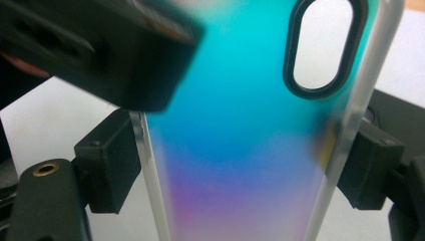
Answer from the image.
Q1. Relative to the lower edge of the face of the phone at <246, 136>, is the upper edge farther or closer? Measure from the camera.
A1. closer

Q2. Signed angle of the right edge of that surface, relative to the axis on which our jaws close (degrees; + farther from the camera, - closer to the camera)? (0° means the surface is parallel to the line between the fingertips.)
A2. 0

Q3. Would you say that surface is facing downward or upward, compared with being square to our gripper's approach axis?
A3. down

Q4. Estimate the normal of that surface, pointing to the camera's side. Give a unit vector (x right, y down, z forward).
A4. [0.01, 0.48, -0.88]

